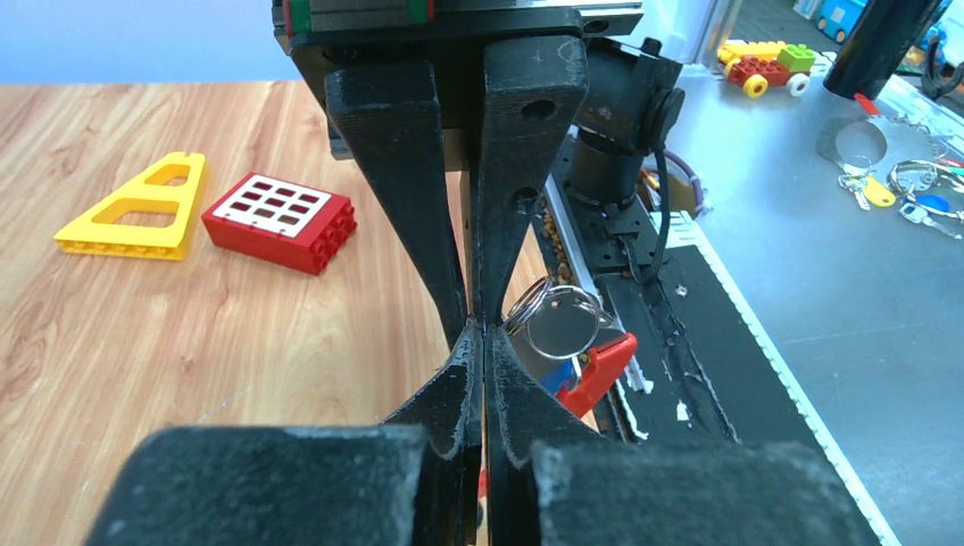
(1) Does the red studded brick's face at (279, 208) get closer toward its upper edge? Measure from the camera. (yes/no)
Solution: no
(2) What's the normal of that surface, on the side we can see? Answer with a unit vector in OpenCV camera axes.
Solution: x=0.05, y=-0.68, z=-0.73
